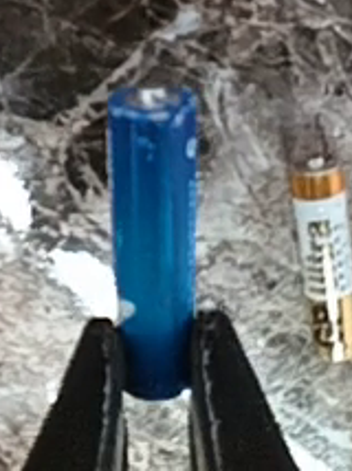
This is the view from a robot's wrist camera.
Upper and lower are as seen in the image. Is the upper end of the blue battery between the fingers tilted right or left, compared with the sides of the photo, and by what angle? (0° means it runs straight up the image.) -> 1 degree left.
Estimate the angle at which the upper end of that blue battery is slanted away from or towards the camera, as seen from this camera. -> 30 degrees towards.
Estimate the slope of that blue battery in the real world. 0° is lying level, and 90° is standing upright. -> 4 degrees.
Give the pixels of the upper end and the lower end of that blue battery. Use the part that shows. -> (151, 88) and (156, 399)
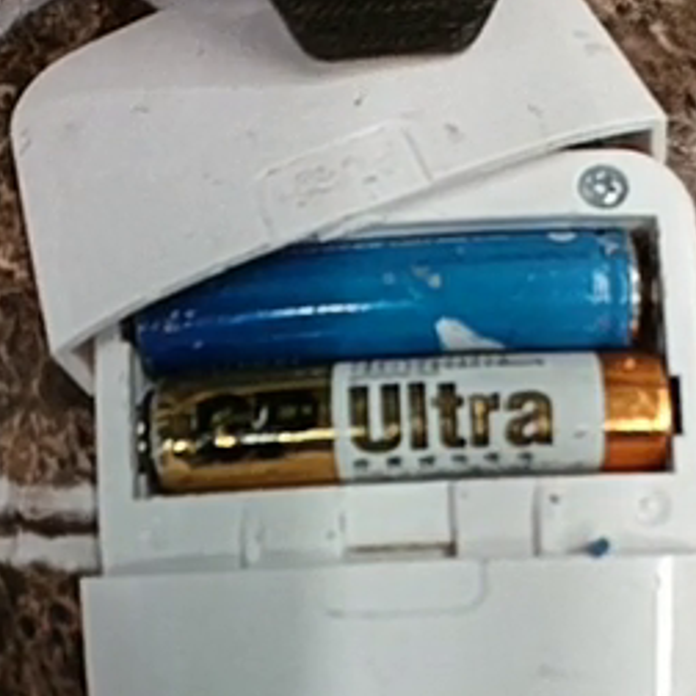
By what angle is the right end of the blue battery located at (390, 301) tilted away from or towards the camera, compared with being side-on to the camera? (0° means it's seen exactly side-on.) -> 4 degrees towards.
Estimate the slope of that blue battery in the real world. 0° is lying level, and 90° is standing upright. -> 1 degree.
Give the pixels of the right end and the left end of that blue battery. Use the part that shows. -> (648, 284) and (133, 334)
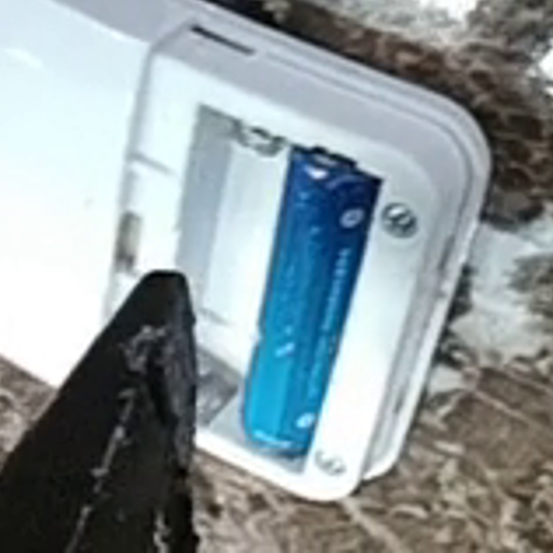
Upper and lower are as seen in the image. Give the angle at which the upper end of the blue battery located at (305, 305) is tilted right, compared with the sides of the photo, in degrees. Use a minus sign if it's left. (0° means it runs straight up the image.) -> 13
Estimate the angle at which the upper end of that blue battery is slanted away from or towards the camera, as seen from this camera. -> 35 degrees towards.
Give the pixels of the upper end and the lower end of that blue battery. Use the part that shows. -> (338, 156) and (271, 454)
